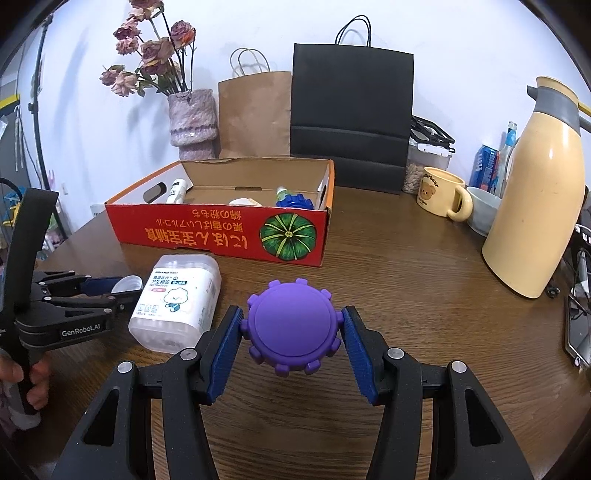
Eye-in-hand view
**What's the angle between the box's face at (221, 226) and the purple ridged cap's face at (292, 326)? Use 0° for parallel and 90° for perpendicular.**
74 degrees

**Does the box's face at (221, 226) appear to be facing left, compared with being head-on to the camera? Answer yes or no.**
yes

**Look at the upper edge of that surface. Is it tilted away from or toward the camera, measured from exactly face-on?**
toward

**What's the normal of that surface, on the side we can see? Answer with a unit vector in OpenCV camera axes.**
(-0.15, 0.58, -0.80)

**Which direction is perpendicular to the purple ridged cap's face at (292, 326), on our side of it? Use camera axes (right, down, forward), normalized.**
(0.04, -0.61, -0.79)

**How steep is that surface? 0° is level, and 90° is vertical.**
19 degrees

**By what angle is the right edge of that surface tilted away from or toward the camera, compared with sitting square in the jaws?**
1 degree away

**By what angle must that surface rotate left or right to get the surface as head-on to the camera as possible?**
turn it 2 degrees left

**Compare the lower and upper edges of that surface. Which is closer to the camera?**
lower

